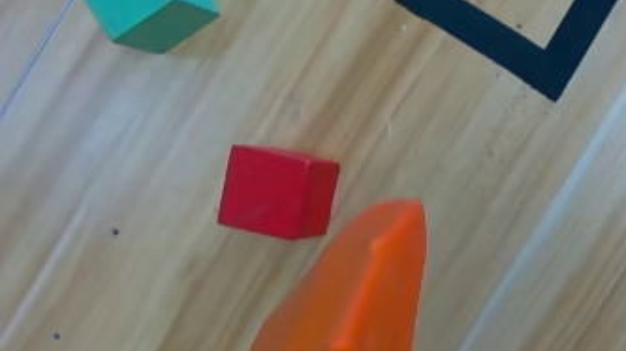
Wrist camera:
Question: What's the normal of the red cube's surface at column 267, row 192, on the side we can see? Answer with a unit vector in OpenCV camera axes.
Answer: (-0.42, 0.00, -0.91)

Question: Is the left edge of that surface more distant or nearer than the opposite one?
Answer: more distant

